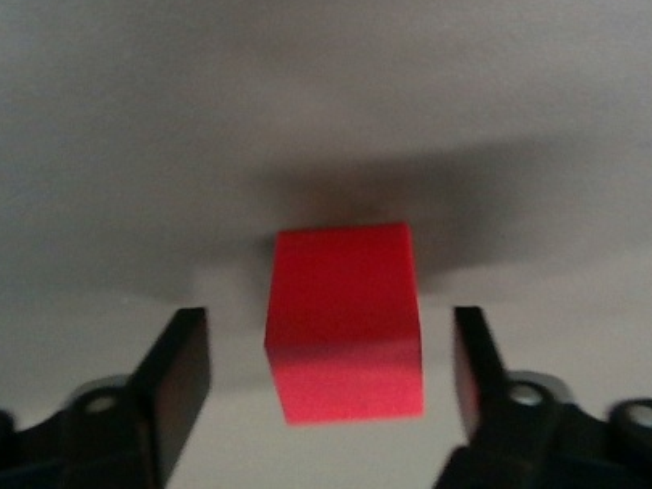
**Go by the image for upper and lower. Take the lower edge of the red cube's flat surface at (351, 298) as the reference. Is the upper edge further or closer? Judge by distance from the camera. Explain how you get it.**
Normal (right, down, forward): x=-0.12, y=-0.57, z=-0.81
Result: further

